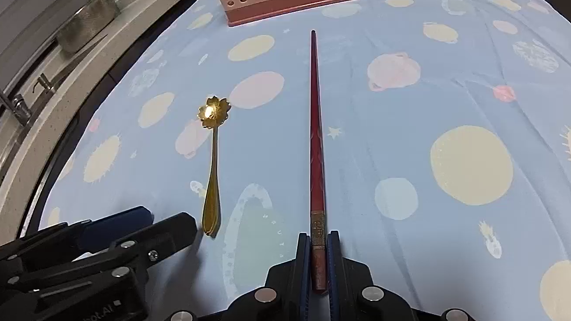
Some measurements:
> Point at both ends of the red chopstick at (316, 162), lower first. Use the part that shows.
(320, 294) and (313, 30)
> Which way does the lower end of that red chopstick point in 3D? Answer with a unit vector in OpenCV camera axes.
x=-0.05, y=0.79, z=-0.61
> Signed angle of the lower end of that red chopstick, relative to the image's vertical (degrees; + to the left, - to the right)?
-2
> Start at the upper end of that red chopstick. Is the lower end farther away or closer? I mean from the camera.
Closer.
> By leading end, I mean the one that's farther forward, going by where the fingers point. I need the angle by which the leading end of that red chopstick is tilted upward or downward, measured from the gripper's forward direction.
Up by 41 deg.
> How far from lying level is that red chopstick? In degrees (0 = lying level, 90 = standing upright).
1 deg.
